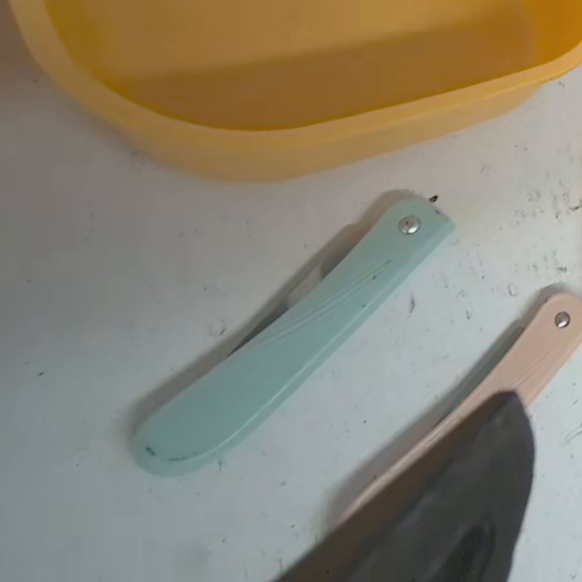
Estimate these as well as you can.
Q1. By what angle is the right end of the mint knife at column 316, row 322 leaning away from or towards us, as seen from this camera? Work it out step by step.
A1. Ends: right column 437, row 206; left column 155, row 476
Axis, left to right (right, down, forward): x=0.72, y=-0.69, z=0.09
Result: 5 degrees away from us

